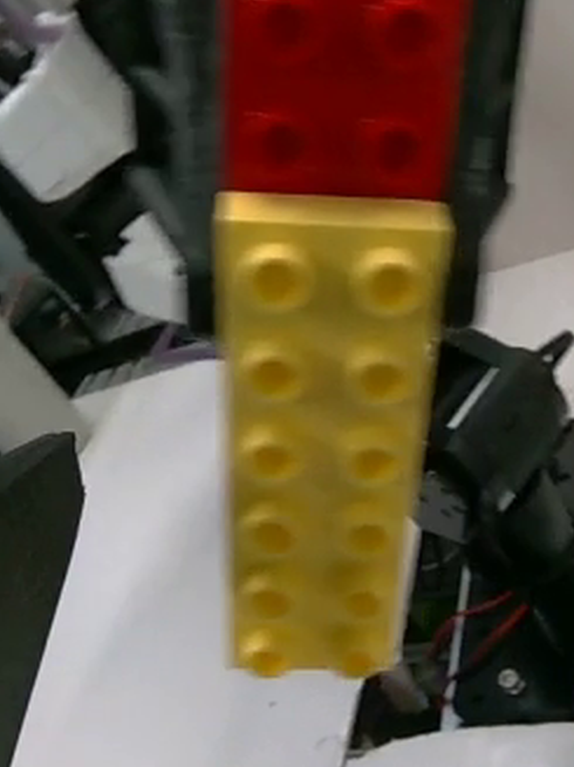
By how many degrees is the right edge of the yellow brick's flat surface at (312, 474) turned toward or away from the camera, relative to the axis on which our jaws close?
2 degrees away from the camera

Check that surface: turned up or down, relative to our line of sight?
Down

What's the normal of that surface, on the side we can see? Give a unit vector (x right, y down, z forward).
x=-0.05, y=0.57, z=-0.82

